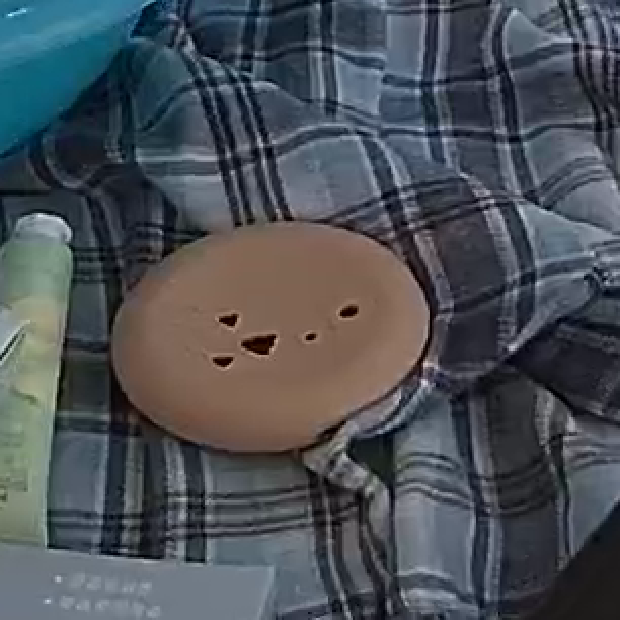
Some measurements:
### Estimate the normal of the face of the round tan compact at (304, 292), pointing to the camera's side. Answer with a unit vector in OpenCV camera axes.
x=0.01, y=-0.66, z=-0.75

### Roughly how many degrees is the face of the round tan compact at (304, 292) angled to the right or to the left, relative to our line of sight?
0°

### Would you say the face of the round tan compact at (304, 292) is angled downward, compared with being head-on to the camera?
no

